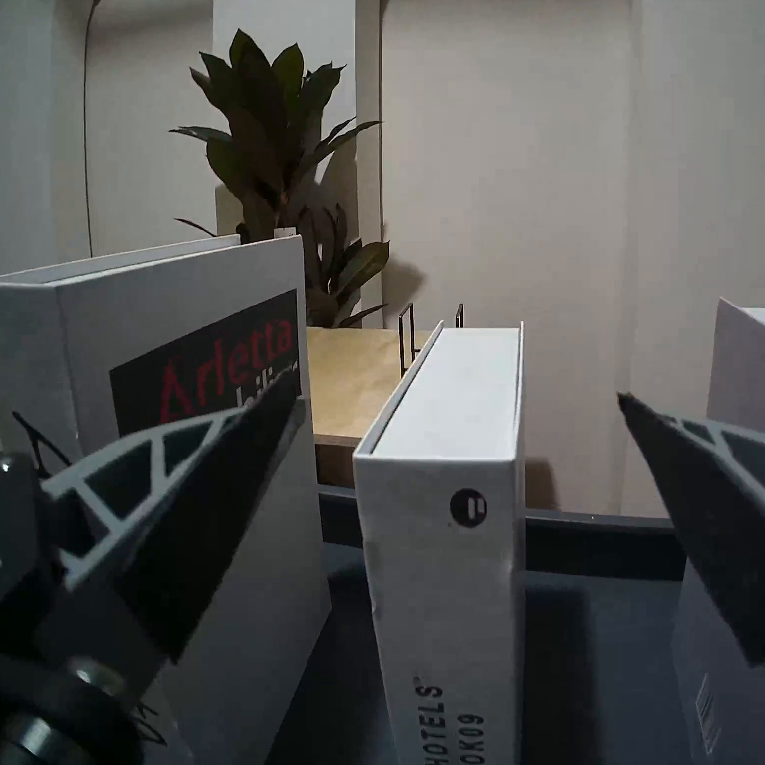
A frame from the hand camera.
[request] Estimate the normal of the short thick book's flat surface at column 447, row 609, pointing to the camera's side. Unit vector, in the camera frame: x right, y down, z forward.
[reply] x=-0.27, y=0.36, z=-0.89
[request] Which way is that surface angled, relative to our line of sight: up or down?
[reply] down
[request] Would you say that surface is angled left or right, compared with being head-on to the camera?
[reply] left
